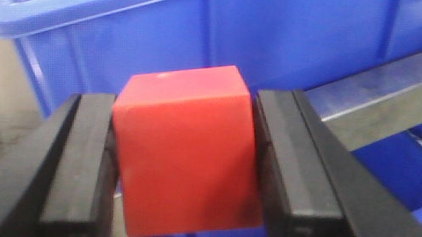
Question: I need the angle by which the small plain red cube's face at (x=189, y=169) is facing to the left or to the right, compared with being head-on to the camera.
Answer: 1° right

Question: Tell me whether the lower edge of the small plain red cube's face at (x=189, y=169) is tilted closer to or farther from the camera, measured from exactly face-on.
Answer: farther

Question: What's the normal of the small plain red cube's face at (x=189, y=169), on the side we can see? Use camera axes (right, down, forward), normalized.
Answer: (0.07, 0.47, -0.88)

